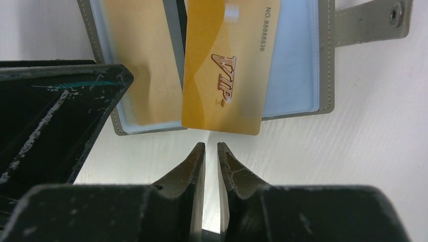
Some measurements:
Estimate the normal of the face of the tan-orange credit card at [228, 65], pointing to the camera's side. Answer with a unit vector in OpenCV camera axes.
[-0.03, 0.27, -0.96]
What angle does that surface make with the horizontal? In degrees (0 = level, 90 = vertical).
4°
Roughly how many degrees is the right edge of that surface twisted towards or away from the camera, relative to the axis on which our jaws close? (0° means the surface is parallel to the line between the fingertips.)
towards by 2°
